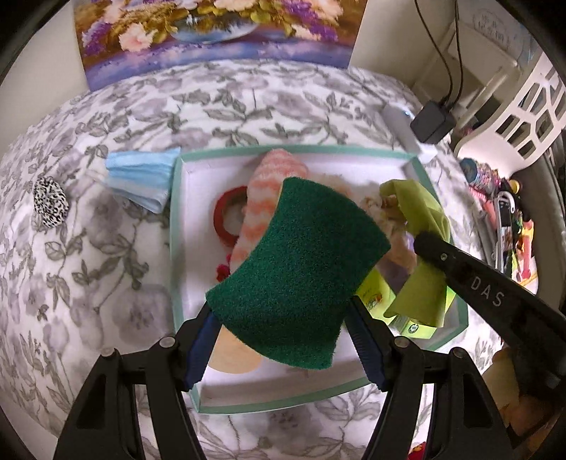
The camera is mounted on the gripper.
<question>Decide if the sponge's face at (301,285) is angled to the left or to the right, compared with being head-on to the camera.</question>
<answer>Right</answer>
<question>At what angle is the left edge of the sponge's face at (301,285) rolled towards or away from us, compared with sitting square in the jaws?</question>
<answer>6° towards</answer>
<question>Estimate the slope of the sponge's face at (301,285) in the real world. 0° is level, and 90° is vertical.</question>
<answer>7°</answer>
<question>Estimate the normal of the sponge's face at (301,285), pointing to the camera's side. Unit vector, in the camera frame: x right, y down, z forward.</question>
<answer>x=0.12, y=-0.26, z=-0.96</answer>
